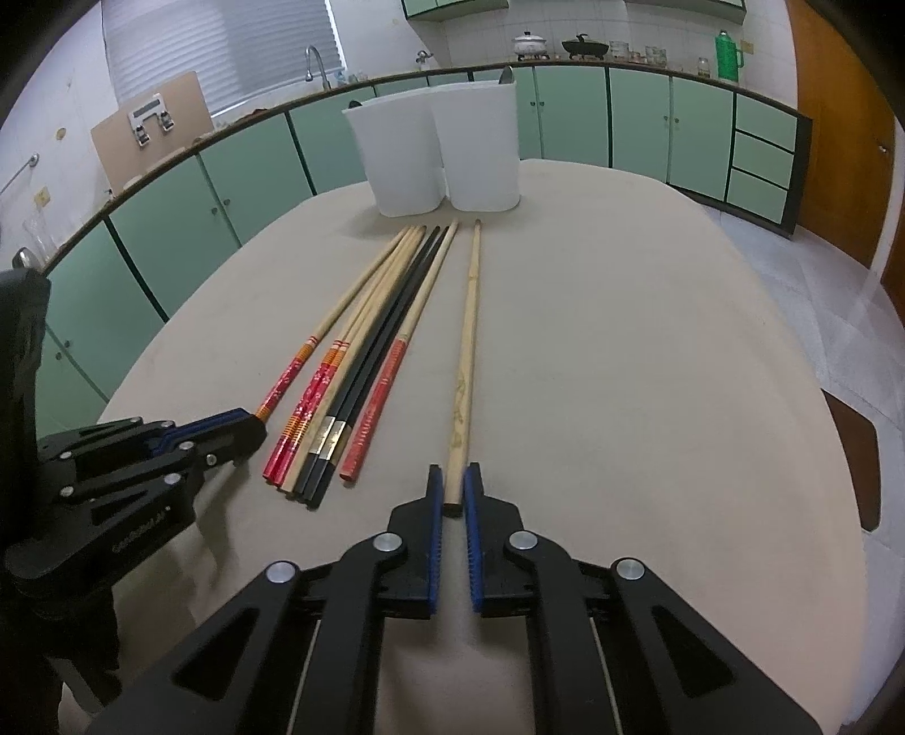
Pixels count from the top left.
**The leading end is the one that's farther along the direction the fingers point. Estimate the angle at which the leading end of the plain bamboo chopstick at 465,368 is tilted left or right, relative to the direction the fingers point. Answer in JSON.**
{"direction": "right", "degrees": 7}

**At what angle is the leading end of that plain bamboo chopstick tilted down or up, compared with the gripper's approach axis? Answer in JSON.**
{"direction": "up", "degrees": 36}

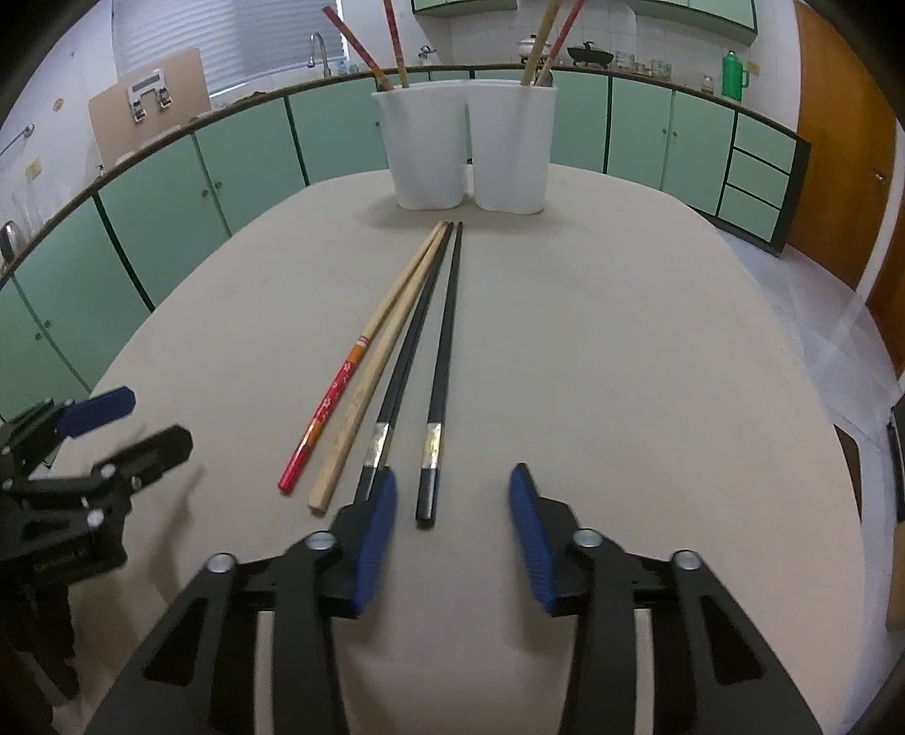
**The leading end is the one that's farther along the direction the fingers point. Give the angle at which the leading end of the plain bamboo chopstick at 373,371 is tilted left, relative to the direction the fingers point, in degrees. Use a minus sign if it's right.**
-14

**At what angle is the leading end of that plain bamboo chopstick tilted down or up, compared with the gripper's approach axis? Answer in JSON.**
{"direction": "up", "degrees": 36}

